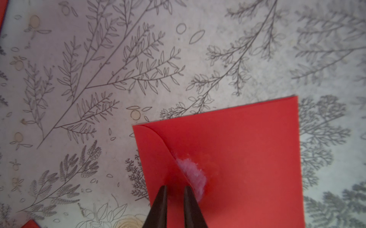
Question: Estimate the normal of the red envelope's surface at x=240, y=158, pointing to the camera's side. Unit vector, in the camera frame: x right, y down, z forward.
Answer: (-0.06, 0.14, -0.99)

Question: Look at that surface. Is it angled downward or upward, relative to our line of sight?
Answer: Down.

